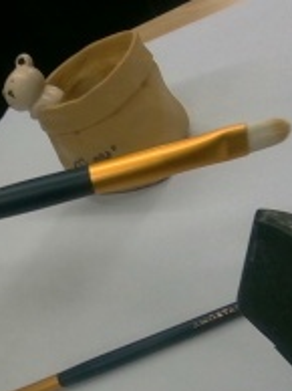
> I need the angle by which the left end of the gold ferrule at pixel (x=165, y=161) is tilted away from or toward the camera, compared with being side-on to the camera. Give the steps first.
Ends: left (x=91, y=182); right (x=249, y=137)
Axis, right to left (right, down, forward): x=-0.96, y=0.26, z=-0.12
Result: Toward by 10°.
